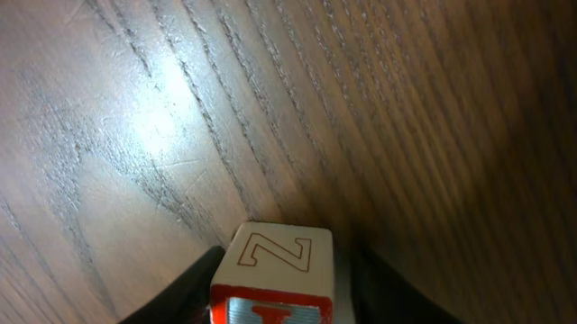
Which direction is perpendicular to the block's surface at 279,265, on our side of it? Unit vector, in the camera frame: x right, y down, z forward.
(0.04, -0.92, -0.39)

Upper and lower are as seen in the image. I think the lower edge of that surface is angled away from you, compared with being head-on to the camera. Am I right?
No.

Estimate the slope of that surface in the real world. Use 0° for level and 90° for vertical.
85 degrees.

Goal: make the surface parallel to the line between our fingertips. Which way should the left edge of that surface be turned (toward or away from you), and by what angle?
Turn it 2 degrees away from me.

